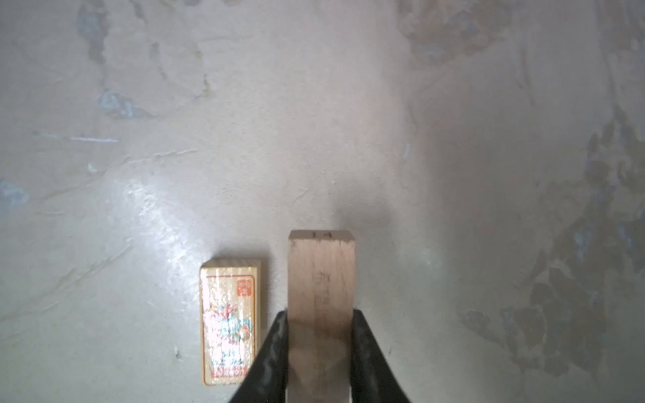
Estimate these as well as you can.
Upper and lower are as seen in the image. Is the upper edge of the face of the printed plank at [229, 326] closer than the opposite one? yes
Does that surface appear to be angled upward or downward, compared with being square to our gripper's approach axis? up
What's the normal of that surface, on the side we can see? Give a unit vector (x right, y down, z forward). x=0.14, y=0.08, z=-0.99
